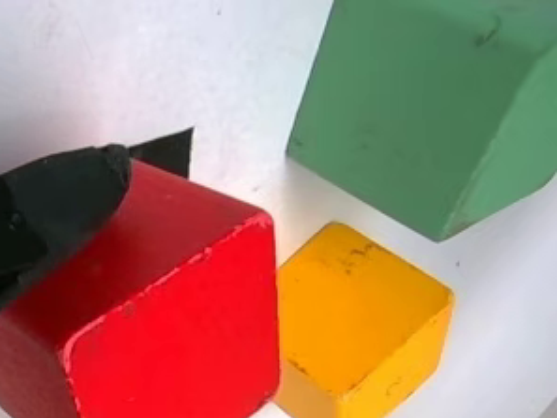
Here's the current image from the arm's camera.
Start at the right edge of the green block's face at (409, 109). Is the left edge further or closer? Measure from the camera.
Further
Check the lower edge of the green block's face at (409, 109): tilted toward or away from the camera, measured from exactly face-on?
Away from the camera
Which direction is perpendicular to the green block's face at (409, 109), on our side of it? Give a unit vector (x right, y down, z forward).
[-0.58, 0.33, -0.74]
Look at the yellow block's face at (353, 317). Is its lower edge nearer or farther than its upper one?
Nearer
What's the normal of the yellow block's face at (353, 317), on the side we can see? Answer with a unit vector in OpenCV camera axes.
[-0.09, -0.57, -0.82]
